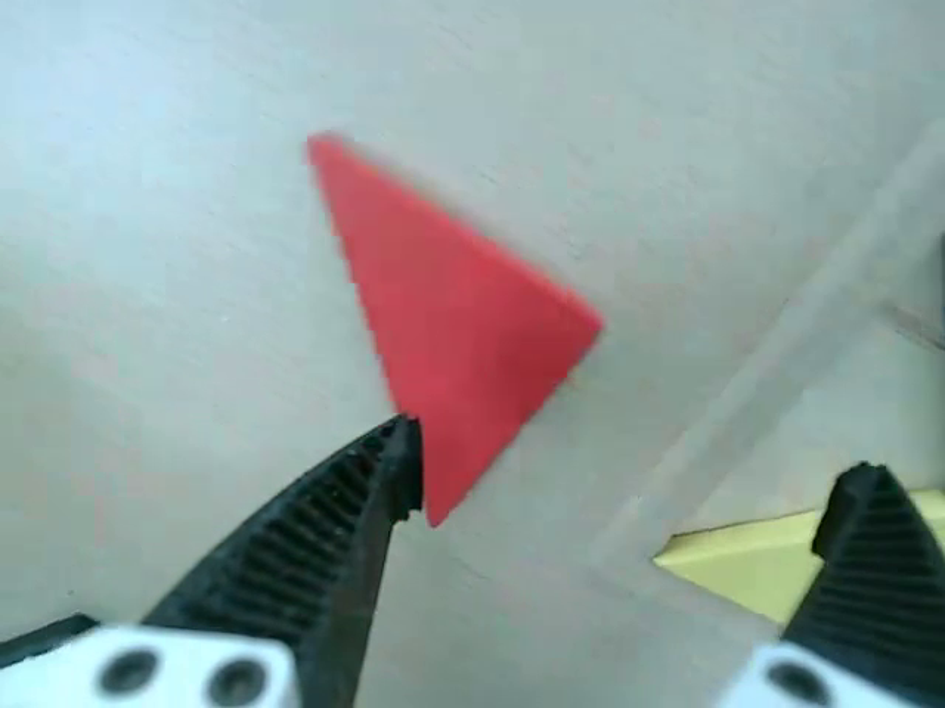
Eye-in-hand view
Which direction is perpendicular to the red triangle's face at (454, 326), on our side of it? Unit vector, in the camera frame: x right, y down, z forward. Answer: (-0.05, 0.44, -0.90)
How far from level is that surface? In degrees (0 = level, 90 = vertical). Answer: 0°
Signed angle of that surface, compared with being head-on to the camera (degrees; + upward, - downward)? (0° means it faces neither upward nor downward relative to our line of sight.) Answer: -24
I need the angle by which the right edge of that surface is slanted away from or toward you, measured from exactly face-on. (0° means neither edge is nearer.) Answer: 5° toward me
